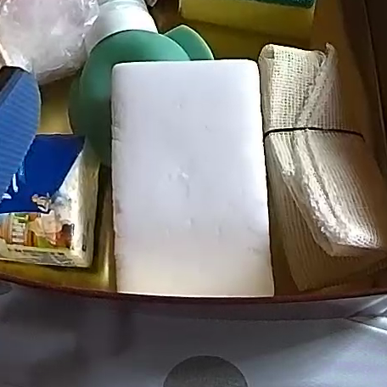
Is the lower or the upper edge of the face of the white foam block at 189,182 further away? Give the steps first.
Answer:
Normal (right, down, forward): [-0.08, -0.15, -0.99]
Result: The upper edge
